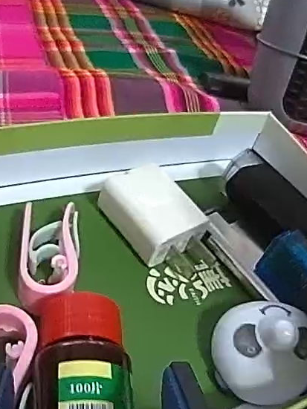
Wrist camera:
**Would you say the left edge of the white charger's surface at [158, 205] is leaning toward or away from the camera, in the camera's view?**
toward

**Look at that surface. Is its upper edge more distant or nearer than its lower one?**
more distant

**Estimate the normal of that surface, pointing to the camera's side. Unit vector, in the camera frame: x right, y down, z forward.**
(0.28, -0.65, -0.70)

